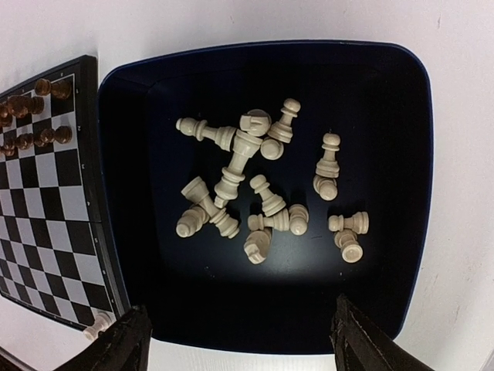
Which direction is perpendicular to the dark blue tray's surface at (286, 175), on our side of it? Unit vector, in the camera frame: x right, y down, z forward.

x=-0.15, y=0.19, z=-0.97

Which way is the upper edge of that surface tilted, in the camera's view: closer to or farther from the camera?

closer to the camera

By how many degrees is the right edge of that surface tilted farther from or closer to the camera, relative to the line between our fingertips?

10 deg closer to the camera

